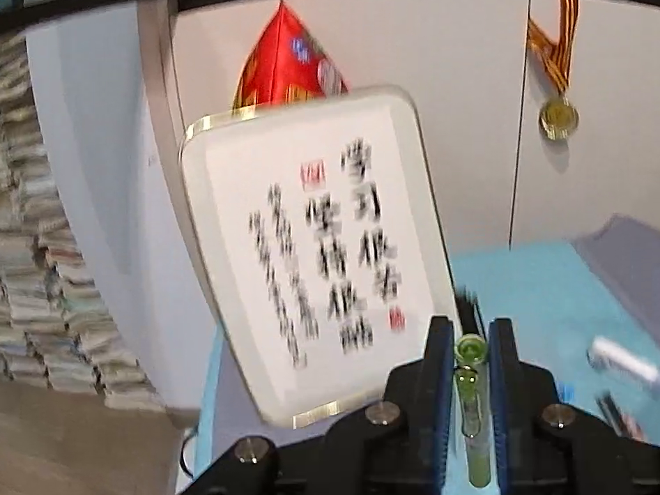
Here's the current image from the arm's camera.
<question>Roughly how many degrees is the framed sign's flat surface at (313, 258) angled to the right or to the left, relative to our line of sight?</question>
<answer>to the right by 9°</answer>
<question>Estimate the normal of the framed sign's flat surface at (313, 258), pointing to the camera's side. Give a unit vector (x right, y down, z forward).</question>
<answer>(0.20, 0.10, -0.98)</answer>
